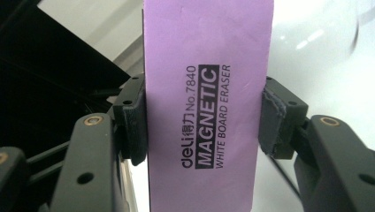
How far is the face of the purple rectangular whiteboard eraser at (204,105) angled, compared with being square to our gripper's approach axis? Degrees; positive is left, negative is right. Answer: -4
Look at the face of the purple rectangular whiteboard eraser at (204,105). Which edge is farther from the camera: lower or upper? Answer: Lower
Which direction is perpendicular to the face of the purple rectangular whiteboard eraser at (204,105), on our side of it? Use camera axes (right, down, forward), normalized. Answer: [0.06, 0.22, -0.97]
